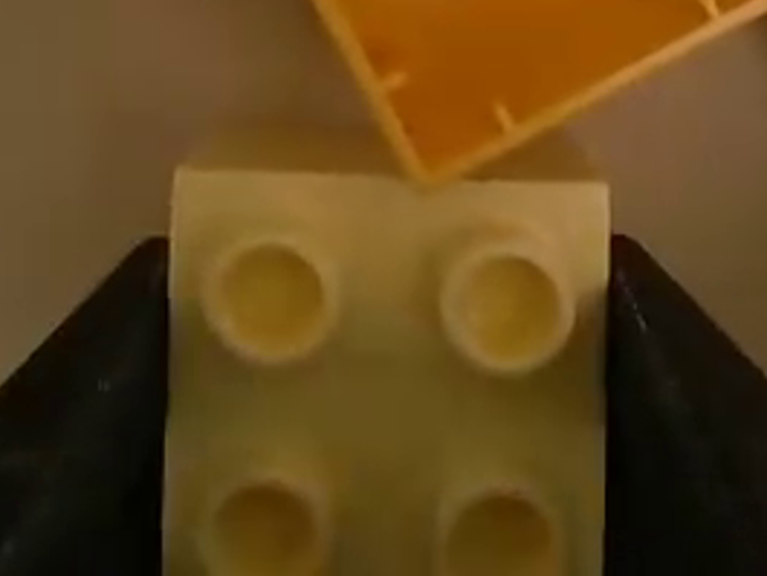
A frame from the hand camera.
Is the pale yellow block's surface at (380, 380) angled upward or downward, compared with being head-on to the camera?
down
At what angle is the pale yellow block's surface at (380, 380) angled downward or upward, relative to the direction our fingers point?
up by 31 degrees
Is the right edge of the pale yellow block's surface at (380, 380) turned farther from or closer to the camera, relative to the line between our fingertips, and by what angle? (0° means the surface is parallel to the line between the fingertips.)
closer by 1 degree
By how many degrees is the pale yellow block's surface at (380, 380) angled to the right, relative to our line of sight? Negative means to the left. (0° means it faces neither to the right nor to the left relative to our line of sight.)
-1
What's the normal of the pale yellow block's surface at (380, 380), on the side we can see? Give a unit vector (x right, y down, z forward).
(-0.02, 0.26, -0.97)
